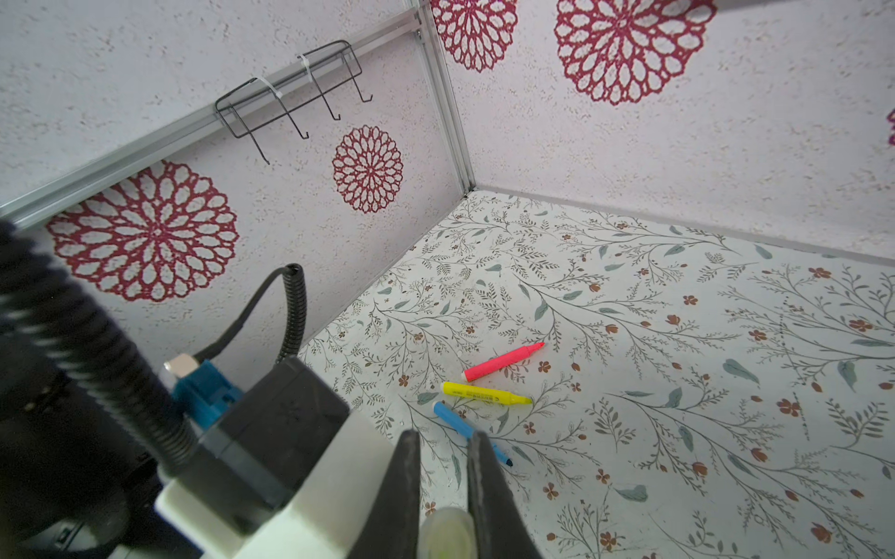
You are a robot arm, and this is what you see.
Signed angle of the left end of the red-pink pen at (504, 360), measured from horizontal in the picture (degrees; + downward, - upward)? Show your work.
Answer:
Ends: left (464, 377); right (544, 344)
Result: 23
